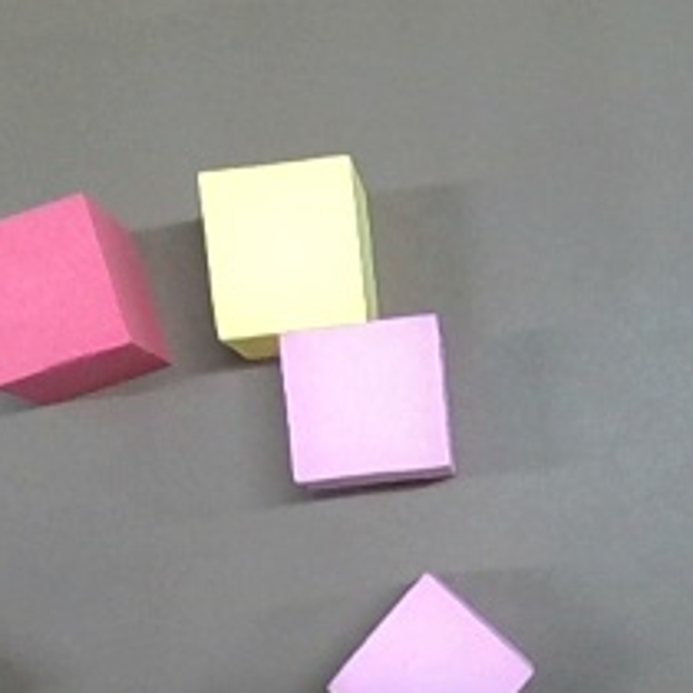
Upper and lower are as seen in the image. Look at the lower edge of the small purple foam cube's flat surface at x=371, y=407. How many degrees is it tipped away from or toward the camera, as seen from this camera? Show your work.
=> Normal (right, down, forward): x=-0.14, y=-0.13, z=-0.98
Result: toward by 5°
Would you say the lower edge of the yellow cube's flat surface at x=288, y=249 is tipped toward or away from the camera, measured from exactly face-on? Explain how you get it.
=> Normal (right, down, forward): x=-0.12, y=-0.12, z=-0.99
Result: toward
